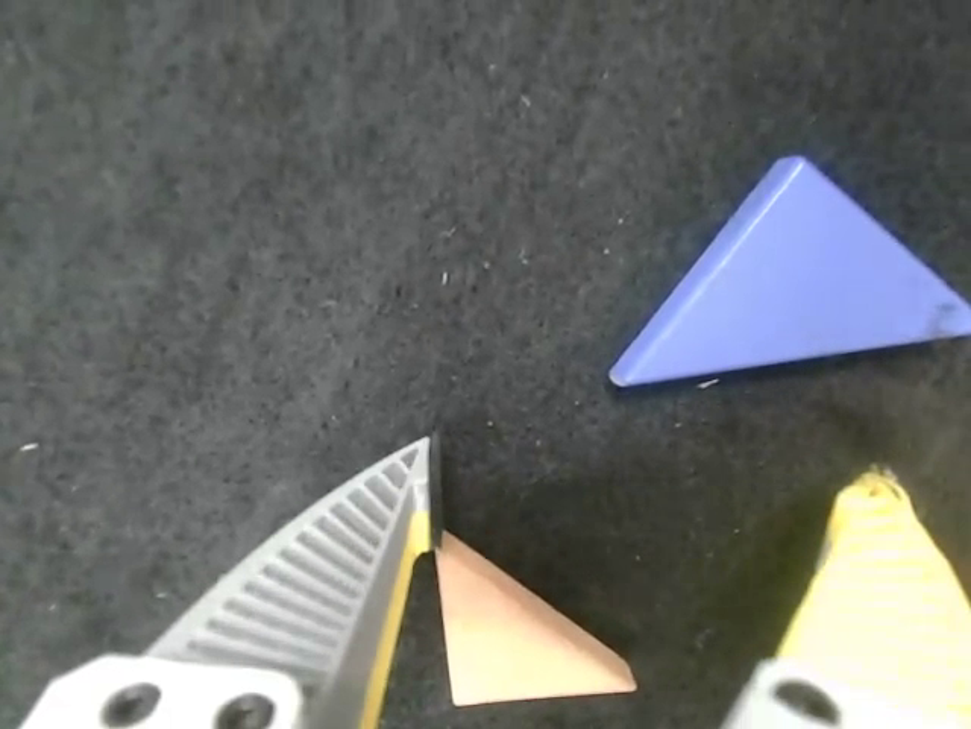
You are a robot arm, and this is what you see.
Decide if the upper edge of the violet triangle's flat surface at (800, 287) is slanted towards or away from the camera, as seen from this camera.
Towards the camera

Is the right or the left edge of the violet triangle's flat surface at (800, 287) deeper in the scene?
The right edge

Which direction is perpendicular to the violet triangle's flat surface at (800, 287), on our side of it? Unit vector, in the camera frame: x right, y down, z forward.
x=0.10, y=0.22, z=-0.97

